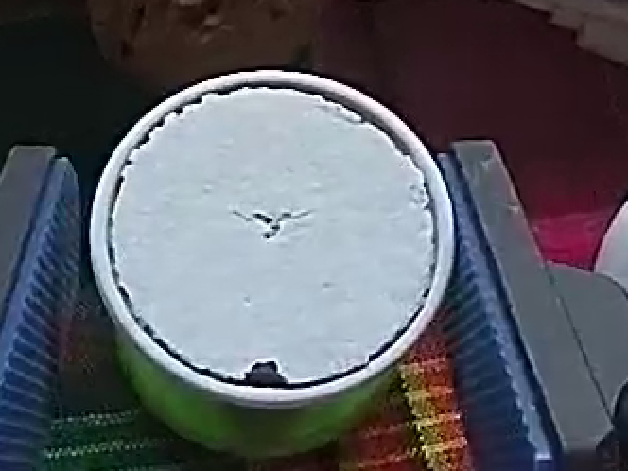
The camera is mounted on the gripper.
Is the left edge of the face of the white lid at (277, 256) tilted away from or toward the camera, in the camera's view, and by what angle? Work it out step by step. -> Normal (right, down, forward): (0.11, -0.32, -0.94)
Result: toward the camera by 5°
